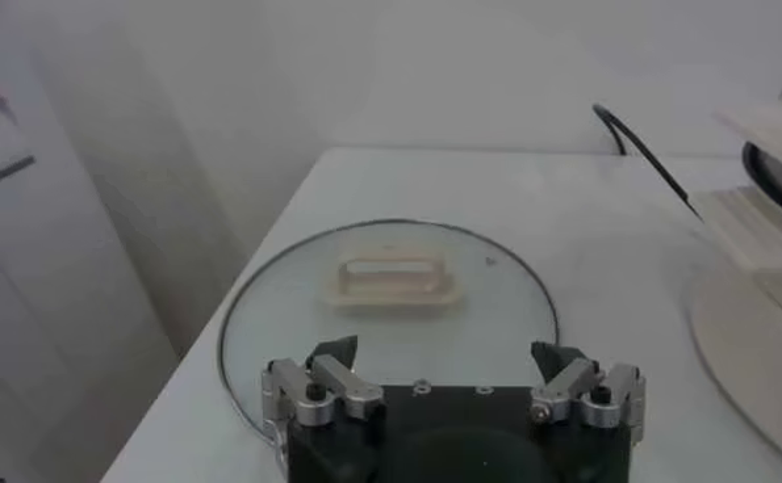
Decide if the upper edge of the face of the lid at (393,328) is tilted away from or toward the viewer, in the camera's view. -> away
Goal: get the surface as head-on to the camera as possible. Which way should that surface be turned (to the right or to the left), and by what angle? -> turn it right by 3 deg
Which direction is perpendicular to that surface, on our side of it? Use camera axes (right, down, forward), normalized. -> x=-0.04, y=-0.80, z=-0.59
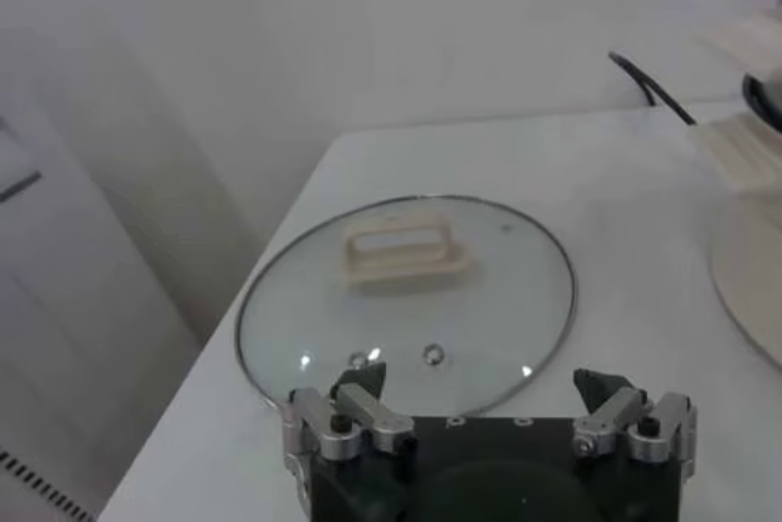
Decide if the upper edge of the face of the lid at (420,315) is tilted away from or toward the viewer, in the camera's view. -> away
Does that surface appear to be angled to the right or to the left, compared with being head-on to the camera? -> left
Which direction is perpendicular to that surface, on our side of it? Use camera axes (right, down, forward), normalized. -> x=-0.18, y=-0.77, z=-0.62
